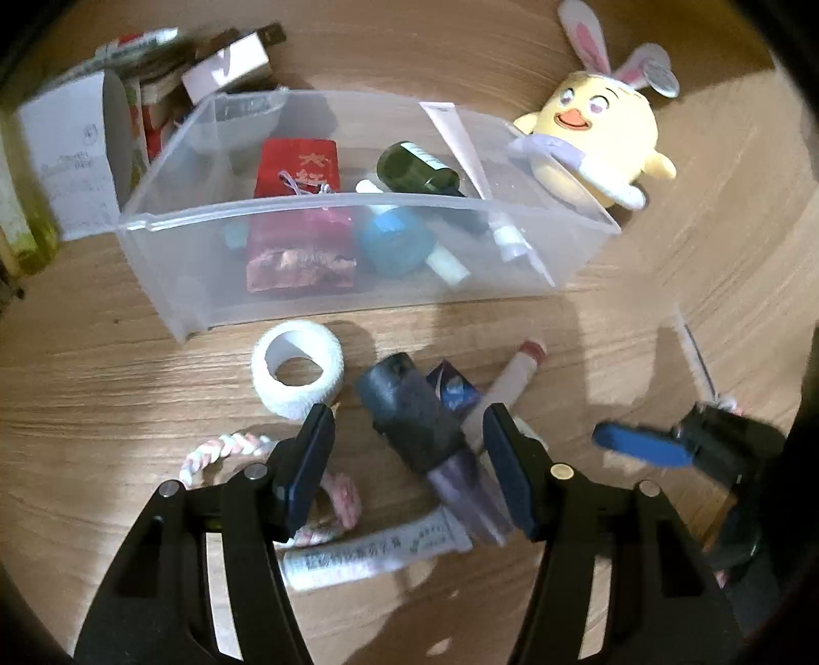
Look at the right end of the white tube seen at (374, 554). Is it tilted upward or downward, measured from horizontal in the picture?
up

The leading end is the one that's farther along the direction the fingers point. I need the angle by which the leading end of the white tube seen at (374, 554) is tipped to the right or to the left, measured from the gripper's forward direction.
right by 67°

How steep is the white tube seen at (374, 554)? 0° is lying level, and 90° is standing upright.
2°

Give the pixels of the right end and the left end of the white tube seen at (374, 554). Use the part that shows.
(462, 523) and (282, 574)

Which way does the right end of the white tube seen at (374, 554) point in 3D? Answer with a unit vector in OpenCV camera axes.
(0.91, -0.13, 0.38)

